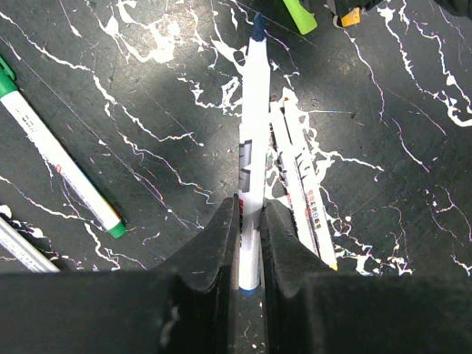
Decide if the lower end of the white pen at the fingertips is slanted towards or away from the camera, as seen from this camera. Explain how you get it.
Ends: lower [247, 292]; upper [260, 14]
Axis, upper to lower (right, down, forward): (-0.01, 0.81, 0.58)
Result: away

